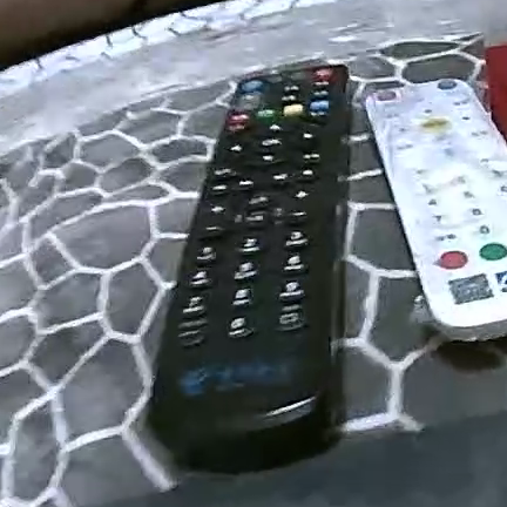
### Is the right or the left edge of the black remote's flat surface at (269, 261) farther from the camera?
The left edge.

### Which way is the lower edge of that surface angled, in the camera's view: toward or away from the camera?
Toward the camera.

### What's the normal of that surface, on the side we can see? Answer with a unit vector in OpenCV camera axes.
(-0.19, -0.75, -0.63)

